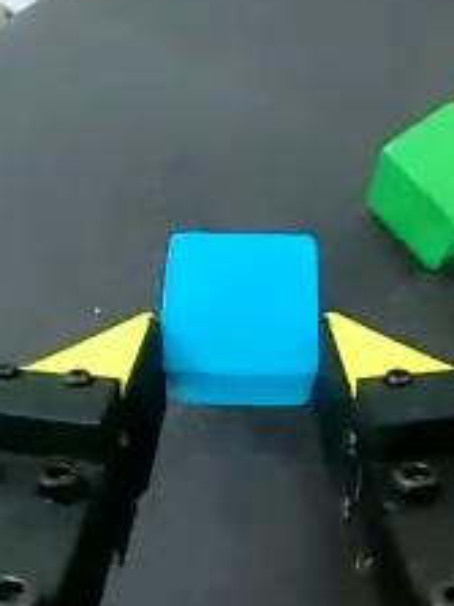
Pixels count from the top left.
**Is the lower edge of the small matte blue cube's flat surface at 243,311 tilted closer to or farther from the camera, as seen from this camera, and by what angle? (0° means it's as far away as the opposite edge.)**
closer by 24°

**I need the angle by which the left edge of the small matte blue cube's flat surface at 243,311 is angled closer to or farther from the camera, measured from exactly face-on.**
farther by 2°

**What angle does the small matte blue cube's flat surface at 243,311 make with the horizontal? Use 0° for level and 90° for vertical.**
3°

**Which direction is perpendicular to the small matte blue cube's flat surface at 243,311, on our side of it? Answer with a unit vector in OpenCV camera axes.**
x=-0.06, y=-0.41, z=-0.91

